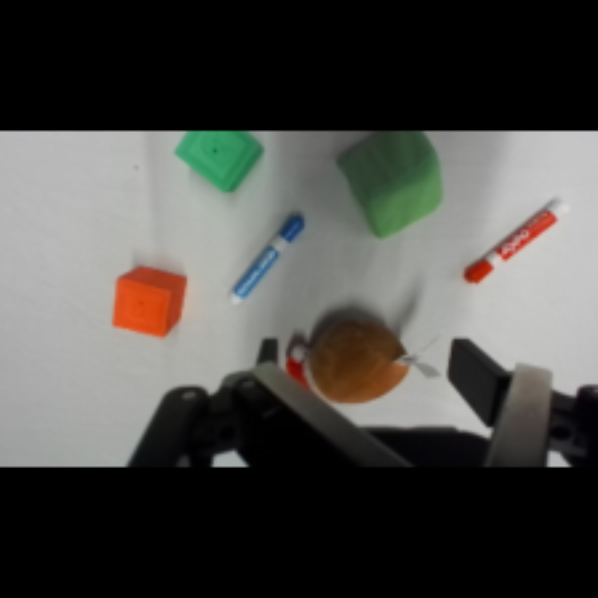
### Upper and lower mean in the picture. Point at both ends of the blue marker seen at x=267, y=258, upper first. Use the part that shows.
x=302, y=216 and x=232, y=299

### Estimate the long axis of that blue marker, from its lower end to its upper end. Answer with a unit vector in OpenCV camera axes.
[0.66, -0.73, -0.19]

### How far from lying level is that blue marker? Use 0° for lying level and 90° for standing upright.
2 degrees

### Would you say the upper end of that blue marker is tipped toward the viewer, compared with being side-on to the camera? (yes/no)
yes

